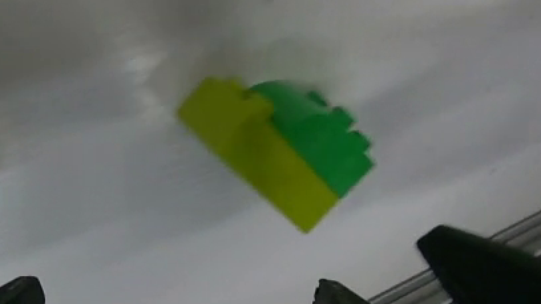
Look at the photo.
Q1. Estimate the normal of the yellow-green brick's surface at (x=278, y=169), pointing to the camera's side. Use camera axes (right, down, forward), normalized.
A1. (0.42, 0.48, -0.77)

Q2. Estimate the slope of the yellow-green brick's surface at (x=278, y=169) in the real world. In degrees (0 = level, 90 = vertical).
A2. 7°.

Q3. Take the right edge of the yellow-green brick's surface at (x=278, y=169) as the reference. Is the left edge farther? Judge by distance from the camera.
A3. No.

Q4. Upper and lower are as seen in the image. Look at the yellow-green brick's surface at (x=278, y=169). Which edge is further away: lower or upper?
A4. Lower.

